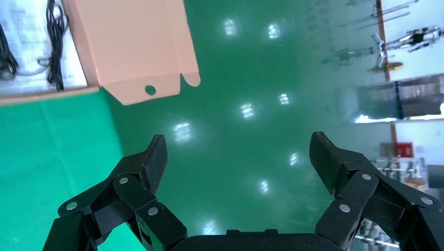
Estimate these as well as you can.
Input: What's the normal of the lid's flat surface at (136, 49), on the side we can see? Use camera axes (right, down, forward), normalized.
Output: x=0.73, y=-0.03, z=-0.68
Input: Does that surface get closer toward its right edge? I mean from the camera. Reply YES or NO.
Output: NO
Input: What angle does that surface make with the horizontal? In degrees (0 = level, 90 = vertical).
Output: 2°
